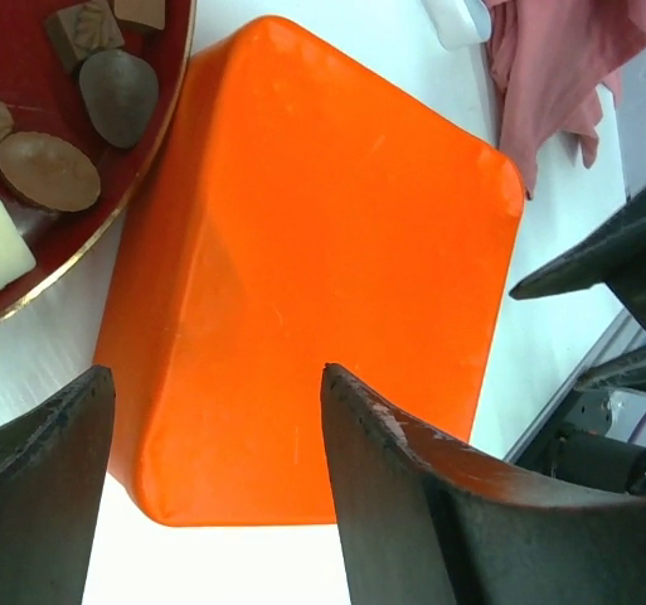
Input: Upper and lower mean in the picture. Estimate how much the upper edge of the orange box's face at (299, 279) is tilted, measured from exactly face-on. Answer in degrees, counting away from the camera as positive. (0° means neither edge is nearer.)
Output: -5
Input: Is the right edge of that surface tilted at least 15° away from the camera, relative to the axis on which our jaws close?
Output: yes
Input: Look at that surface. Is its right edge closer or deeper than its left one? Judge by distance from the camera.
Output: deeper
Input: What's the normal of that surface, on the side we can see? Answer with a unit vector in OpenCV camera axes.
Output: x=0.68, y=0.10, z=-0.73
